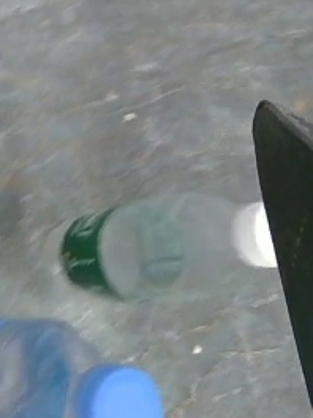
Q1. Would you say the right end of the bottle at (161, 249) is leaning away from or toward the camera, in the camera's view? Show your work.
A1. Ends: right (273, 242); left (51, 255)
Axis, left to right (right, down, forward): (0.71, -0.10, -0.70)
Result: toward the camera

